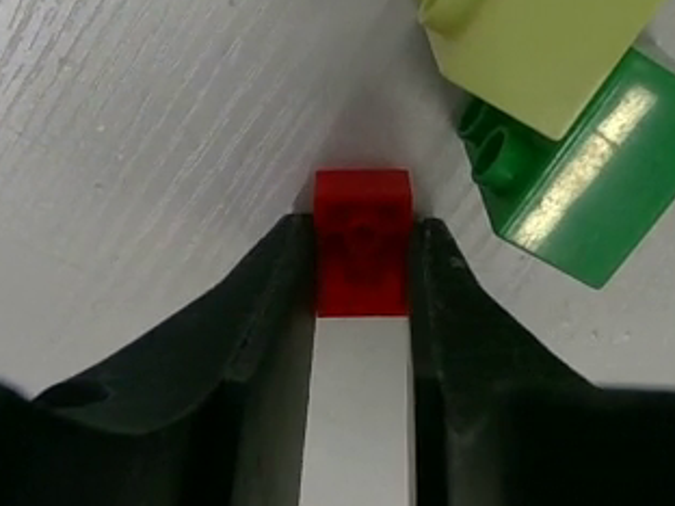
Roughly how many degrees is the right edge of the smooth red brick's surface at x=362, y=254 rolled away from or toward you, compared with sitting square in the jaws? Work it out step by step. Normal (right, down, forward): [-0.06, 0.44, -0.90]
Line between the fingertips: [1.00, 0.01, -0.06]
Result: 0 degrees
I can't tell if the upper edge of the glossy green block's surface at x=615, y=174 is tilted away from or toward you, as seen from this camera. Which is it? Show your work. Normal (right, down, forward): [-0.02, 0.51, -0.86]
Result: toward
